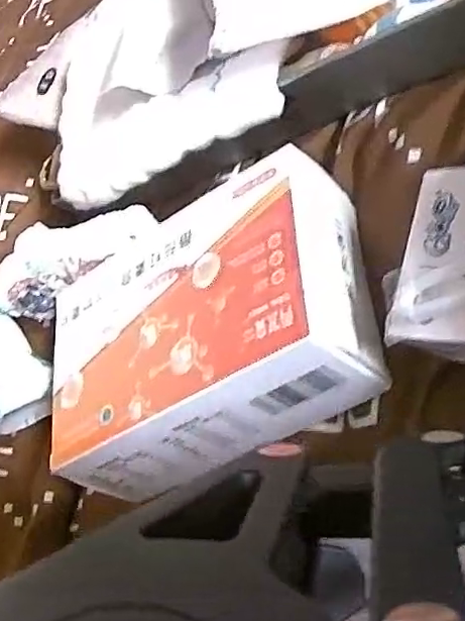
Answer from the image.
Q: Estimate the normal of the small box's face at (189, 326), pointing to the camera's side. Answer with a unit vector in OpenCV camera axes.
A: (-0.64, -0.38, -0.66)
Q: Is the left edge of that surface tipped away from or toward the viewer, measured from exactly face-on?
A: Away
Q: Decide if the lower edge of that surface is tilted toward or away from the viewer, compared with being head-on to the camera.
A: Toward
